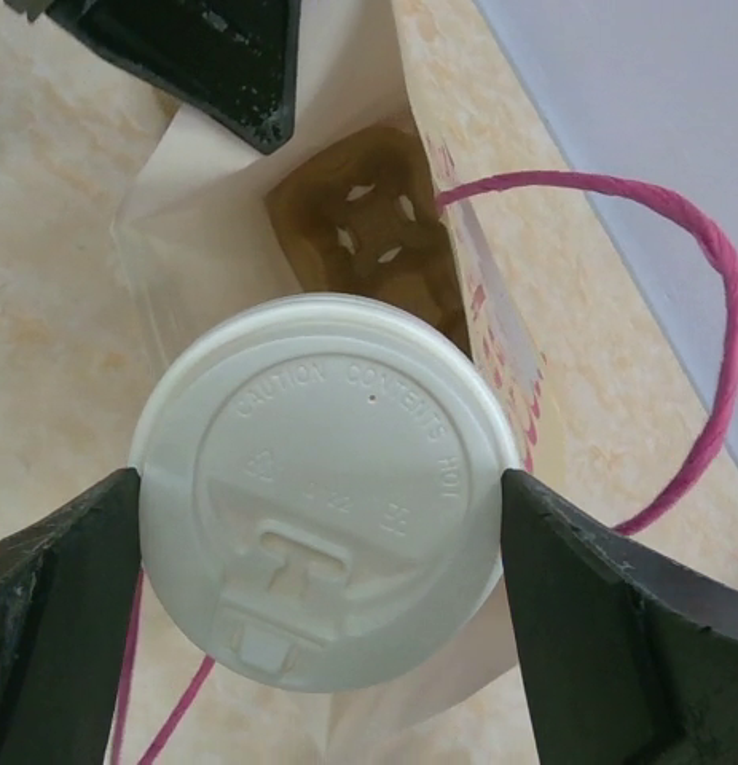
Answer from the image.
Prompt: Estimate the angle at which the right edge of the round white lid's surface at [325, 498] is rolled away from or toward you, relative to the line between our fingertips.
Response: 1 degree toward

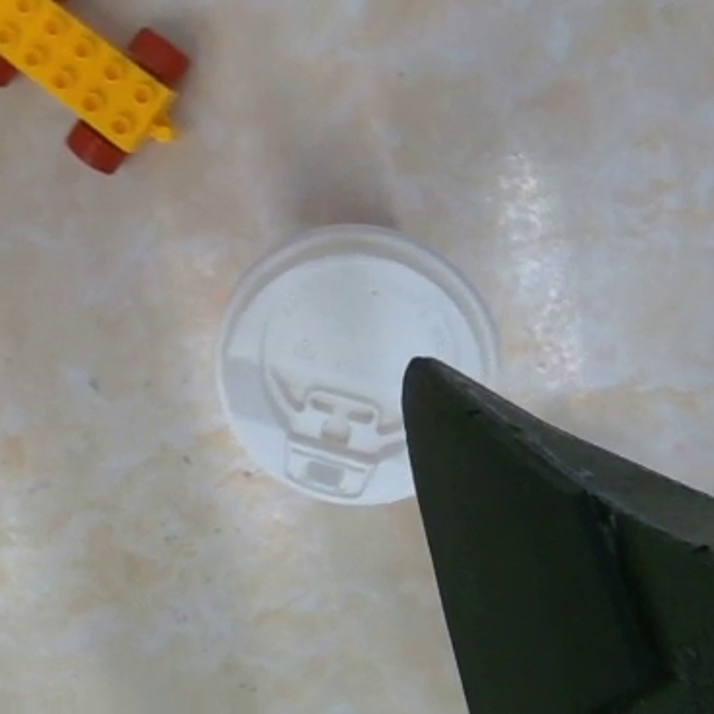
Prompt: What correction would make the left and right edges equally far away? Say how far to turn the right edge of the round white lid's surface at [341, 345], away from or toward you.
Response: 0 degrees

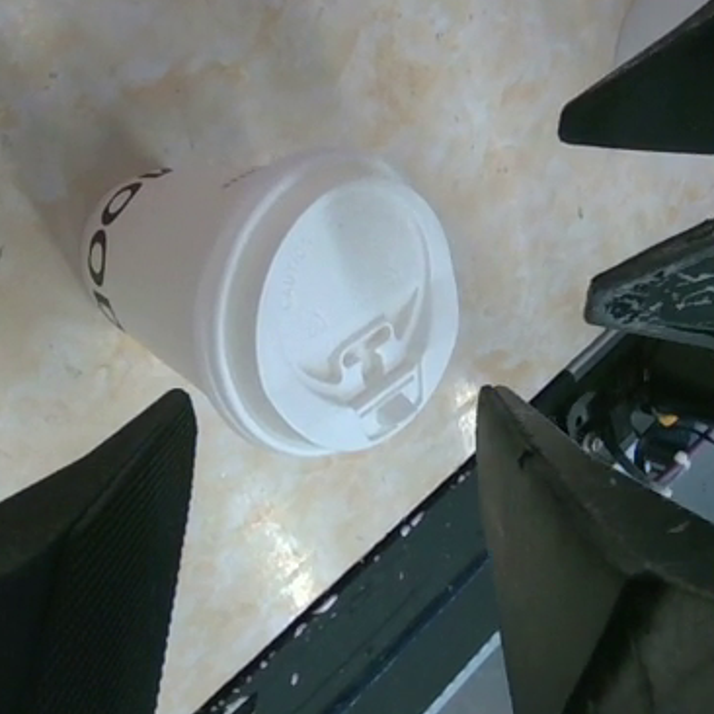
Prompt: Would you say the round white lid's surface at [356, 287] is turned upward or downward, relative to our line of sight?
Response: down

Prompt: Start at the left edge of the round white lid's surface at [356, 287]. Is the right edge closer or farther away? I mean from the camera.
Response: farther away

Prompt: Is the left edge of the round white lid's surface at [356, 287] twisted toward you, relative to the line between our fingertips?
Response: yep

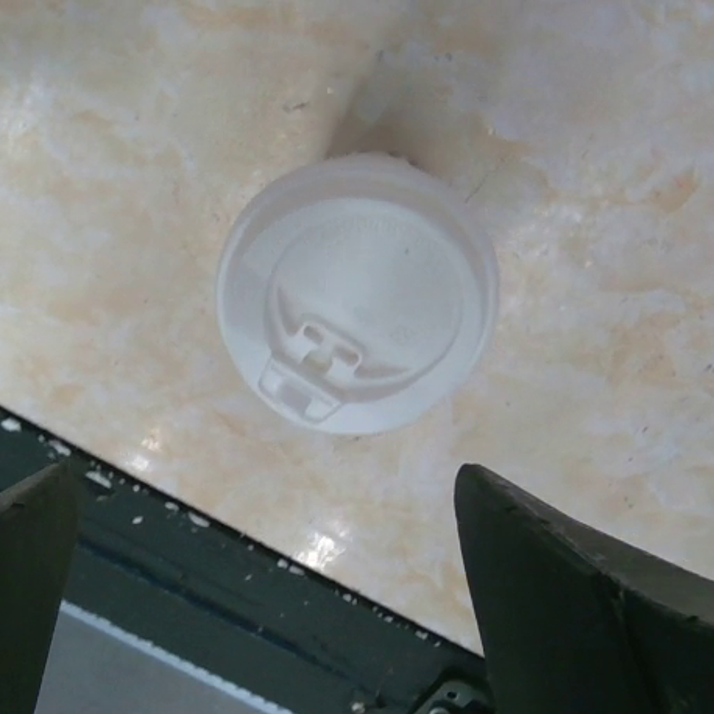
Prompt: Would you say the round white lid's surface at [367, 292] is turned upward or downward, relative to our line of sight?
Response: down

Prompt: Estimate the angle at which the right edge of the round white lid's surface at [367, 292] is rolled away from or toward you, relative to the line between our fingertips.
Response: 9 degrees toward

